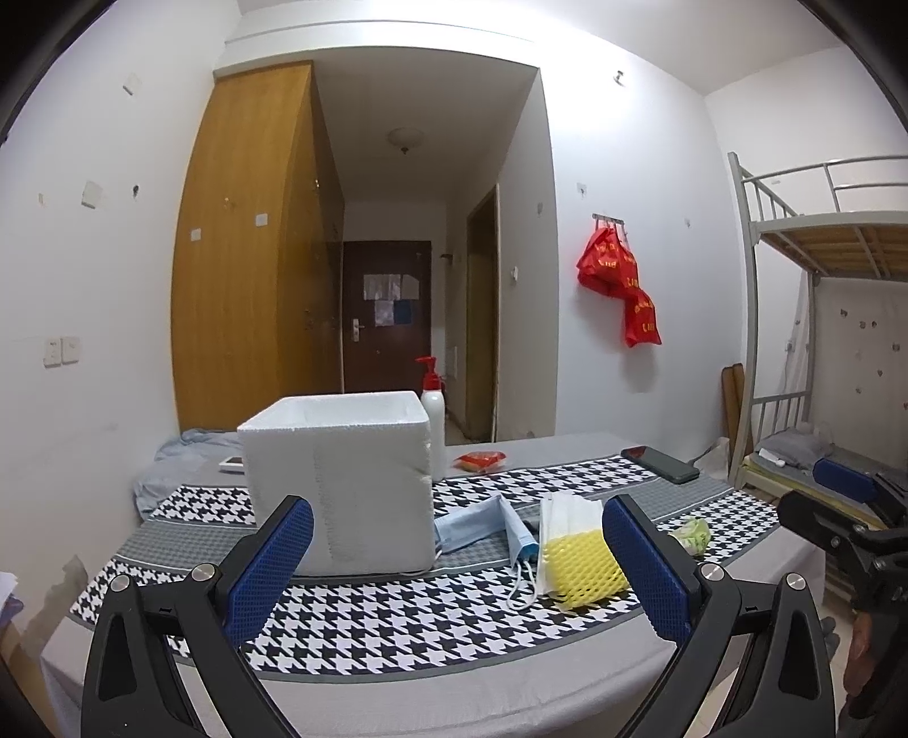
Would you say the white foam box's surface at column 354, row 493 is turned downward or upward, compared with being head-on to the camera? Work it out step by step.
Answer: Normal (right, down, forward): [0.21, 0.10, -0.97]
Result: downward
